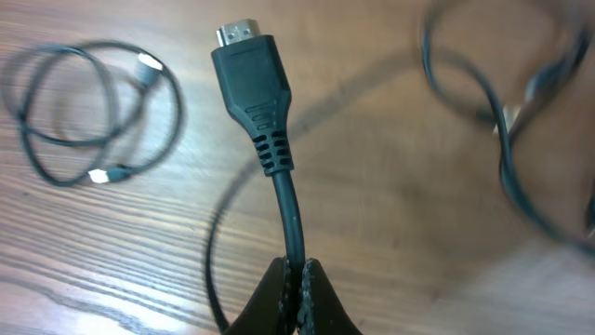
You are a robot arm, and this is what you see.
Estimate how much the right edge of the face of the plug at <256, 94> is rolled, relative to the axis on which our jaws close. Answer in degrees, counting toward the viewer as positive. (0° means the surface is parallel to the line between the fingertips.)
0
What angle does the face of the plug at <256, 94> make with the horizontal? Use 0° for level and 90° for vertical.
5 degrees
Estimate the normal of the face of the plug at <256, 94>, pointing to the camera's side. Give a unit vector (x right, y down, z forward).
(0.00, -0.03, -1.00)
